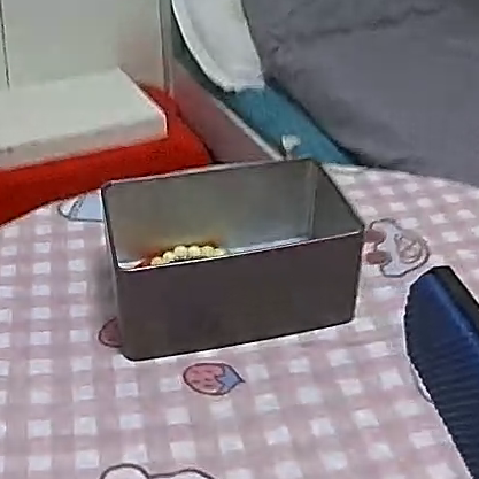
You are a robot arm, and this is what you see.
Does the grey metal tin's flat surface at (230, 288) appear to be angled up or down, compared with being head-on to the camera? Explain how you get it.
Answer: Normal (right, down, forward): x=0.26, y=0.55, z=-0.80
Result: Down.
